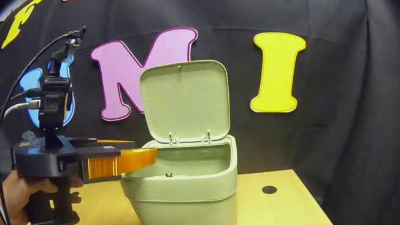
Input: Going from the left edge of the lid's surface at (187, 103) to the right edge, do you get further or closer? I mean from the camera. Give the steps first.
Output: Normal (right, down, forward): [-0.15, 0.28, -0.95]
Result: closer
